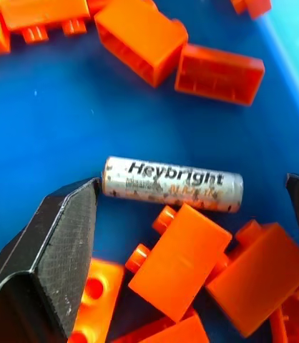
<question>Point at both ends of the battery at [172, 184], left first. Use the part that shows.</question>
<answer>[102, 175] and [242, 194]</answer>
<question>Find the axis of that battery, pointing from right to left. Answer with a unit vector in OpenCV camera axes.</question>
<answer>(-0.99, -0.14, 0.05)</answer>
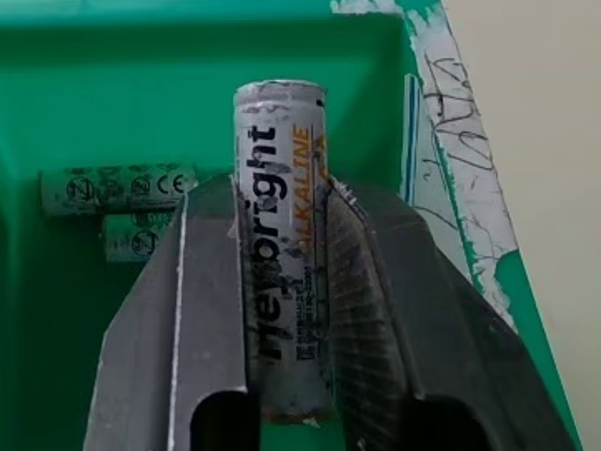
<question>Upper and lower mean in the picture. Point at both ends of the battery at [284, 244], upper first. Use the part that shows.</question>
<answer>[277, 80] and [290, 420]</answer>
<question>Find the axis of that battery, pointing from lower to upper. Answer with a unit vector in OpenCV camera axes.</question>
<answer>(-0.04, -0.98, 0.21)</answer>
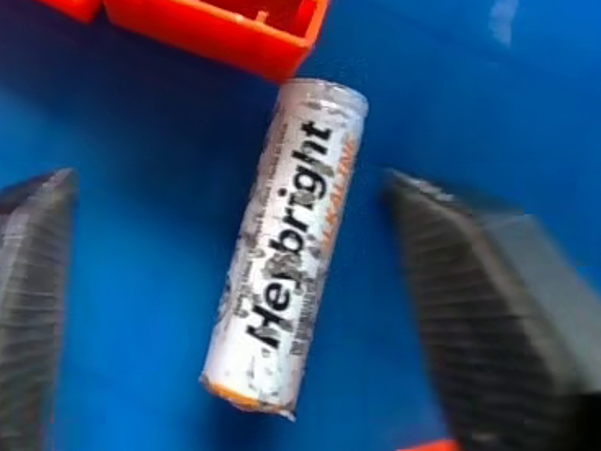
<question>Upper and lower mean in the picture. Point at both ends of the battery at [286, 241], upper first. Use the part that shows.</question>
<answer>[328, 81] and [242, 409]</answer>
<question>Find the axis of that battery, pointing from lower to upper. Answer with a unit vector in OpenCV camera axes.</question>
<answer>(0.26, -0.96, 0.13)</answer>
